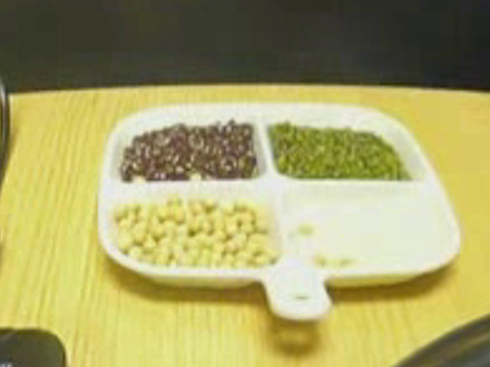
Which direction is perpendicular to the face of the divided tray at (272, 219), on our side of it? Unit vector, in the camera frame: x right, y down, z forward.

[0.01, -0.84, -0.54]

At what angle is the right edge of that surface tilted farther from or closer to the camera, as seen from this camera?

farther by 4 degrees

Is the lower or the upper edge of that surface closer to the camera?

lower

